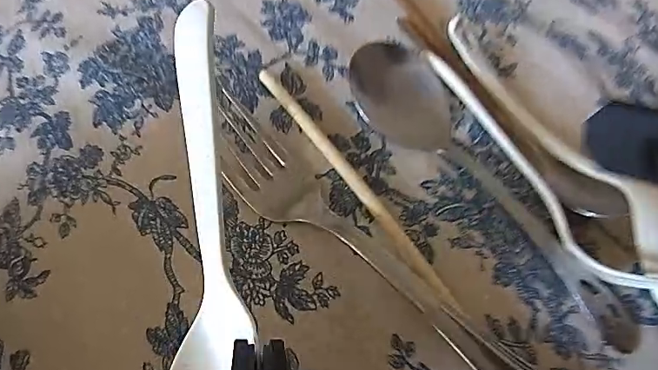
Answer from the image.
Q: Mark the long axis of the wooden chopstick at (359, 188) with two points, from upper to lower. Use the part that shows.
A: (260, 71) and (454, 308)
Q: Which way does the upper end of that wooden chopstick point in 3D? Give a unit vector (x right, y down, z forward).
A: [-0.57, -0.72, 0.38]
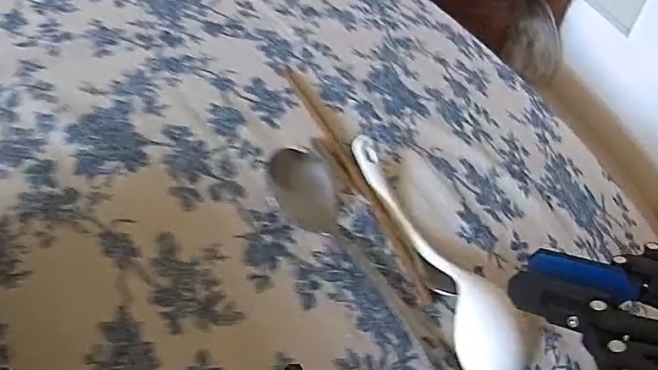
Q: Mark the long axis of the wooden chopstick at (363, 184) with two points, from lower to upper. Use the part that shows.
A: (429, 306) and (288, 68)
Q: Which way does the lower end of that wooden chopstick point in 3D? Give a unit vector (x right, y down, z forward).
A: [0.40, 0.72, -0.57]
